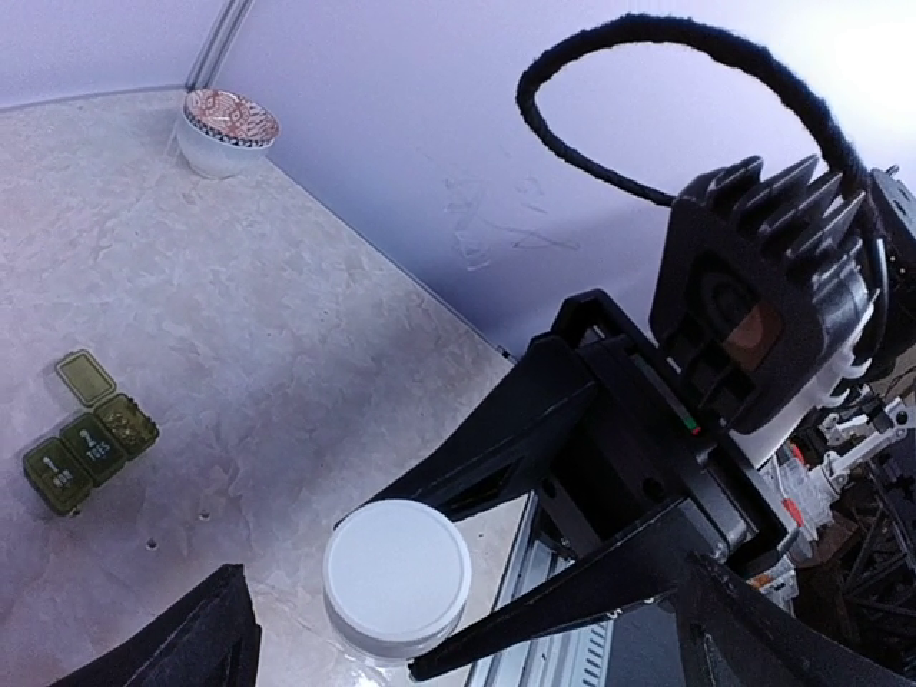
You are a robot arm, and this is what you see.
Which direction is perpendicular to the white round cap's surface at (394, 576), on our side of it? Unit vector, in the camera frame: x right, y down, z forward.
x=0.17, y=-0.55, z=-0.82
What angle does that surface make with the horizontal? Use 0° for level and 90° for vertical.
30 degrees
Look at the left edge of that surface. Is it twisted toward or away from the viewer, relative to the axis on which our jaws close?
toward the viewer
